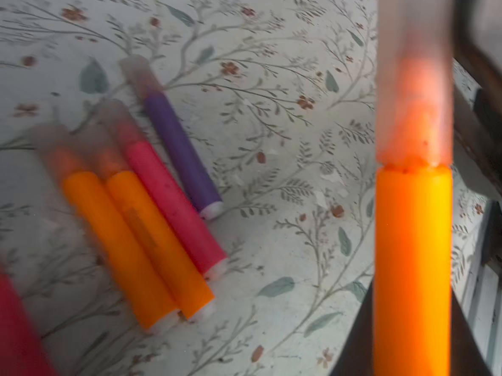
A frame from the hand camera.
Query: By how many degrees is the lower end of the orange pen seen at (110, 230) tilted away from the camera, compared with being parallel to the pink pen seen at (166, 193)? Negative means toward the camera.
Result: 0
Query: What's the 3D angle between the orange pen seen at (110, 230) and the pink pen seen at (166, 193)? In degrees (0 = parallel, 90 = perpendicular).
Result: 2 deg
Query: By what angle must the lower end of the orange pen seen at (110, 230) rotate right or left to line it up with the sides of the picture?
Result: turn it left by 30 deg
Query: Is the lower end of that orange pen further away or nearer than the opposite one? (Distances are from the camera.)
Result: nearer
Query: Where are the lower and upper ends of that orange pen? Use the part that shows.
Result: (166, 330) and (48, 122)
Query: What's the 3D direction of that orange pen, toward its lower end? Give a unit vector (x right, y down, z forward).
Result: [0.53, 0.81, -0.27]
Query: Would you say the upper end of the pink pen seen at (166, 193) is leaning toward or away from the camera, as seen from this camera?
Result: away
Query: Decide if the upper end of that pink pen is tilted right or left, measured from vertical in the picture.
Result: left
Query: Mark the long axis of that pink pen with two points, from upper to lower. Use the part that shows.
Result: (104, 101) and (221, 275)
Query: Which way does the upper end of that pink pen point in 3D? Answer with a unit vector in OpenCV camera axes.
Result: [-0.56, -0.79, 0.25]
